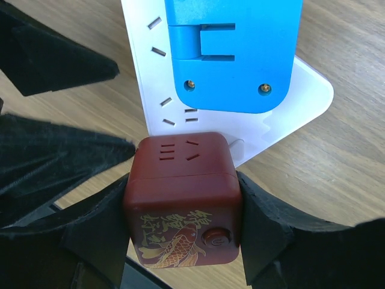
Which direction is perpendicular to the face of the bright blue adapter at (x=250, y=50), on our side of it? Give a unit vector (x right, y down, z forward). [-0.31, 0.58, -0.75]
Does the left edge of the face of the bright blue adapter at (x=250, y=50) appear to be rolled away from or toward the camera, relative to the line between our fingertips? Away from the camera.
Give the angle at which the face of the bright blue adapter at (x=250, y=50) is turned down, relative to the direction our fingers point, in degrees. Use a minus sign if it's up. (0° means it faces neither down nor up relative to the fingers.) -12
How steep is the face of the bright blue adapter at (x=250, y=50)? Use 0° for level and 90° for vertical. 11 deg.
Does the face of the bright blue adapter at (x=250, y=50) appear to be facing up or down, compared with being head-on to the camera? Down.
